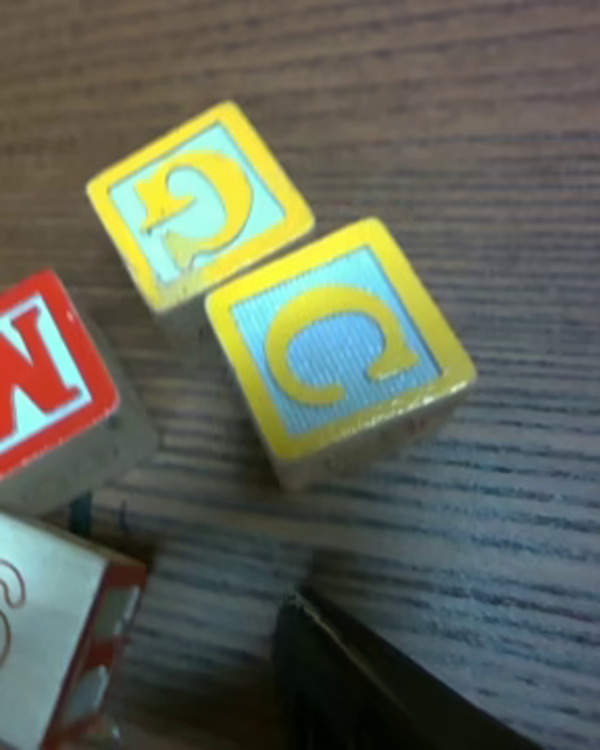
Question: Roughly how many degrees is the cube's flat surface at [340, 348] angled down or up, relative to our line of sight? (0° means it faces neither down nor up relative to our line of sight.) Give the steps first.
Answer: Normal (right, down, forward): (-0.02, -0.28, -0.96)
Result: 19° up

